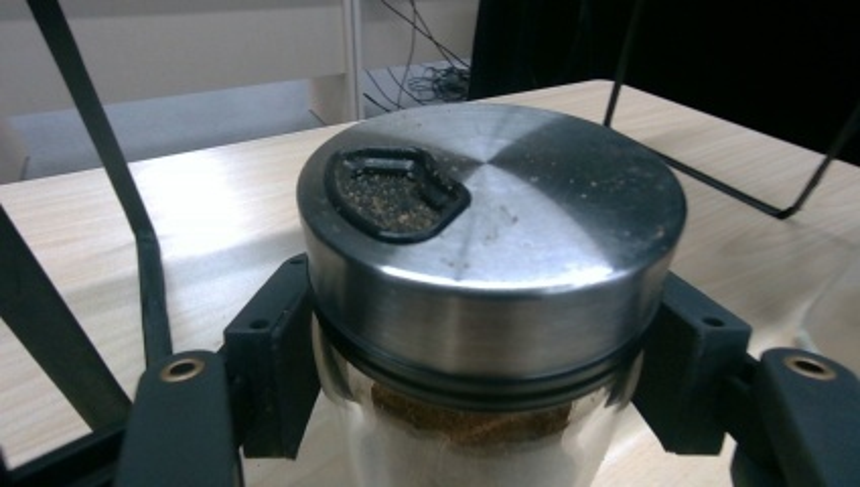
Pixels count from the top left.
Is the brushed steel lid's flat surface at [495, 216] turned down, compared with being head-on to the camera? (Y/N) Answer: N
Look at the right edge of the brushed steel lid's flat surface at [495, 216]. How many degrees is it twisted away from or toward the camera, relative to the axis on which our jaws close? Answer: 1 degree away from the camera.
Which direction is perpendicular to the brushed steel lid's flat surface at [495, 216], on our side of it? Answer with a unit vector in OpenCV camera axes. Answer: (0.01, -0.75, -0.66)
